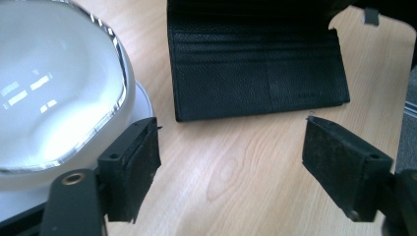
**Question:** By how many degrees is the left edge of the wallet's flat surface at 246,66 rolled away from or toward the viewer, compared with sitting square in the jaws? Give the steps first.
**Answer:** Normal (right, down, forward): x=0.20, y=-0.07, z=-0.98
Line between the fingertips: x=1.00, y=0.00, z=0.00
Result: 12° toward.

